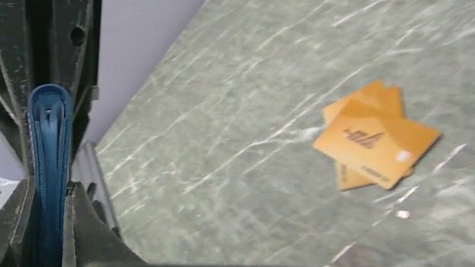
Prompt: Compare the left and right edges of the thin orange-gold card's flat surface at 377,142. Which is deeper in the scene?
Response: the left edge

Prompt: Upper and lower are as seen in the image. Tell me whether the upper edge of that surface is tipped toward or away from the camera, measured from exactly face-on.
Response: away from the camera

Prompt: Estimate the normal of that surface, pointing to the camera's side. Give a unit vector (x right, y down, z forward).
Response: x=-0.65, y=-0.47, z=-0.60

